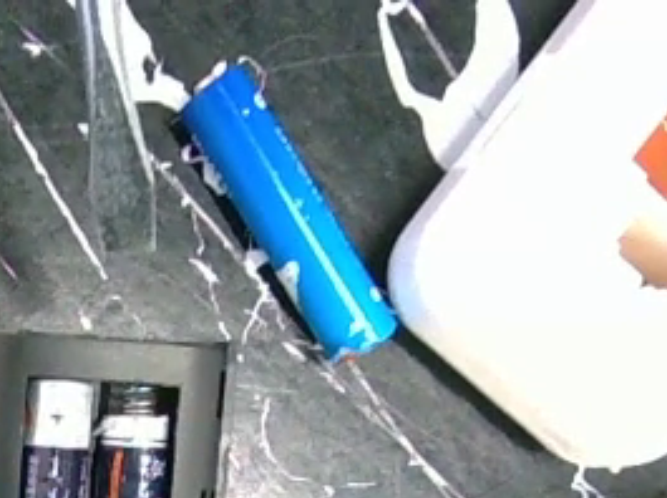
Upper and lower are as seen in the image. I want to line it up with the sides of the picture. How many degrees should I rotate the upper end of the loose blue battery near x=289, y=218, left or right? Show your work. Ends: upper x=207, y=81; lower x=368, y=350
Result: turn it 31 degrees right
